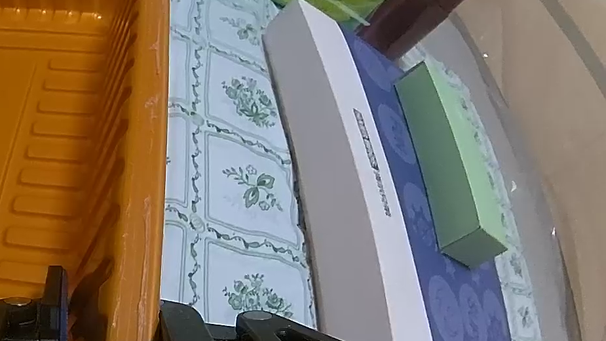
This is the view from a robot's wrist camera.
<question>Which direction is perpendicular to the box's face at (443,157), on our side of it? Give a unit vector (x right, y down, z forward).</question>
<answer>(-0.64, -0.37, -0.67)</answer>
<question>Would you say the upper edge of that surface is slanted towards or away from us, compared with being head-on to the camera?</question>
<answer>away from us</answer>
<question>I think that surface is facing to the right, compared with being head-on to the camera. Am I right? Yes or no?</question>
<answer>no</answer>
